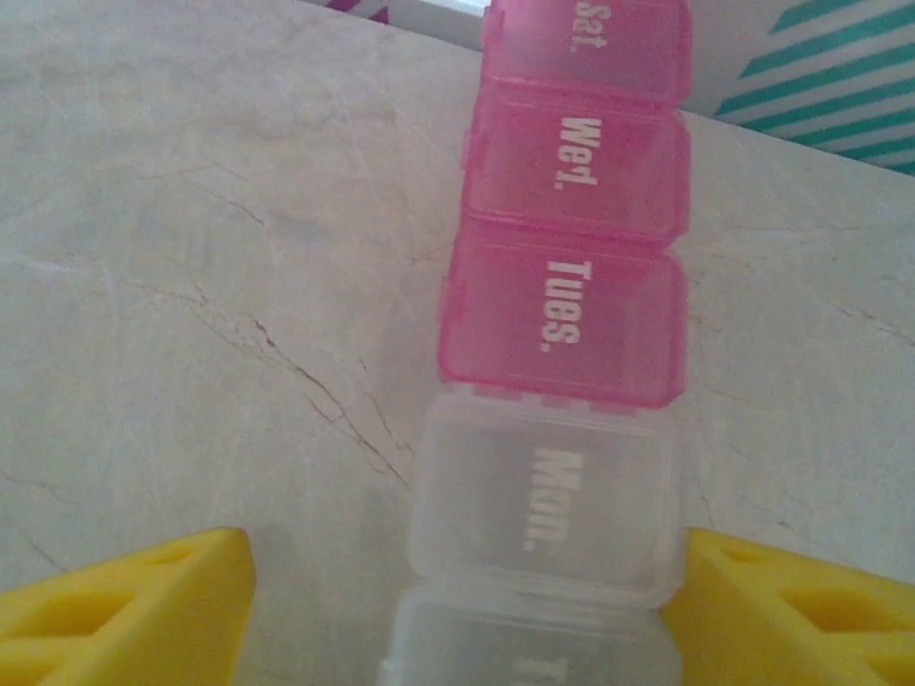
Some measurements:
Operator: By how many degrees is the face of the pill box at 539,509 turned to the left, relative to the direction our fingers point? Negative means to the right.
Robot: 1
